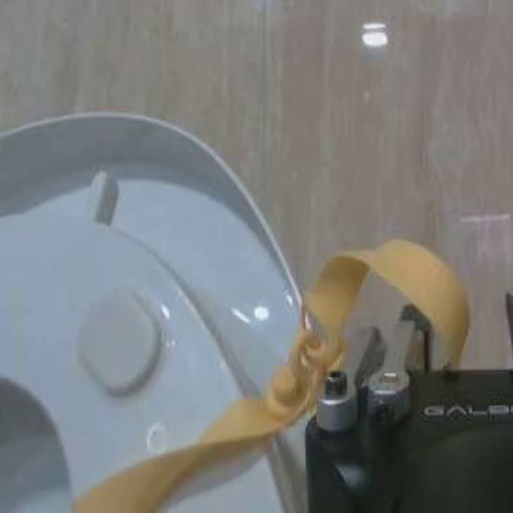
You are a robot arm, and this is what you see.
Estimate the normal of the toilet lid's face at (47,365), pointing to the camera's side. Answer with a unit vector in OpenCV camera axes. [-0.43, -0.38, -0.82]
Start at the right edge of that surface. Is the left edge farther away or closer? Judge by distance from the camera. Farther away
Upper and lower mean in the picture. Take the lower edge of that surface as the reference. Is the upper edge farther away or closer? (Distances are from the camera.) Farther away
